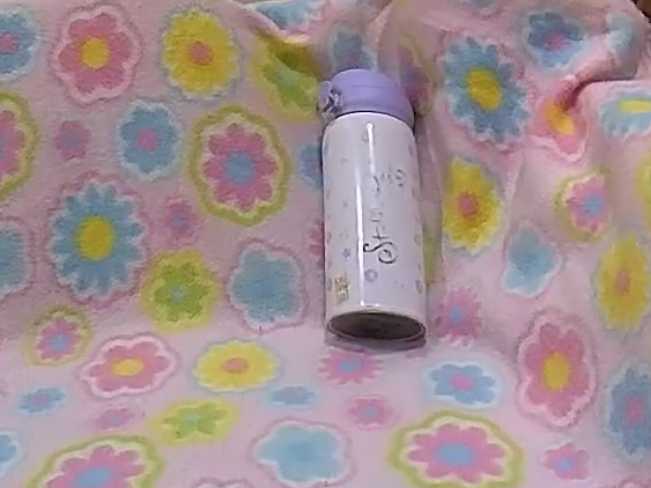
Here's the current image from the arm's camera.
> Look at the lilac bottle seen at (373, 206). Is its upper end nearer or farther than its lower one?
farther
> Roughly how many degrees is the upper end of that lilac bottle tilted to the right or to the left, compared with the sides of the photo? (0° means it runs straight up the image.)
left by 1 degree
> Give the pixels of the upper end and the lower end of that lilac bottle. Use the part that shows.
(366, 67) and (373, 346)
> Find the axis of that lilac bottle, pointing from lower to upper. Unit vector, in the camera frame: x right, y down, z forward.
[0.03, -0.90, 0.43]
